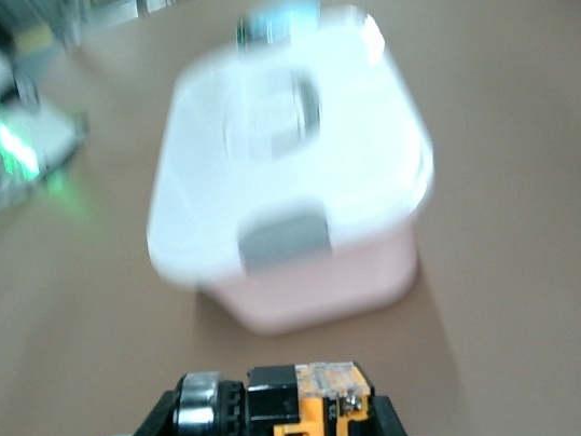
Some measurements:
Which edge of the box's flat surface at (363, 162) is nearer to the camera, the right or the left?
Right.

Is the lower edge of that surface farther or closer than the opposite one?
Closer.

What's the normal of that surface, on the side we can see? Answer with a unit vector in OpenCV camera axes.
[-0.29, -0.64, -0.71]

